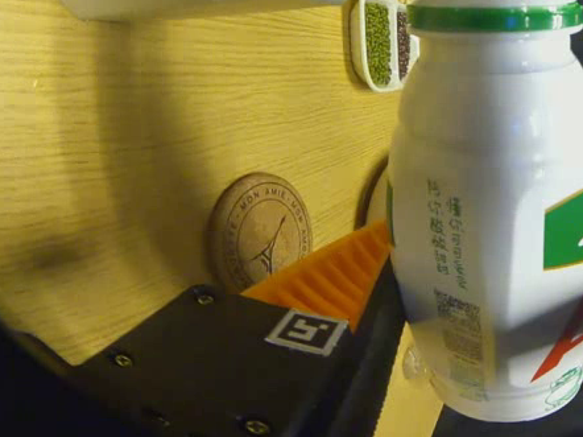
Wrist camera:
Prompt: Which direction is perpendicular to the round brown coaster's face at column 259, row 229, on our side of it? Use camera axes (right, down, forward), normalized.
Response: (0.85, 0.06, -0.52)

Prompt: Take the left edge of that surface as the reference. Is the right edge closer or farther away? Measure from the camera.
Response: farther away

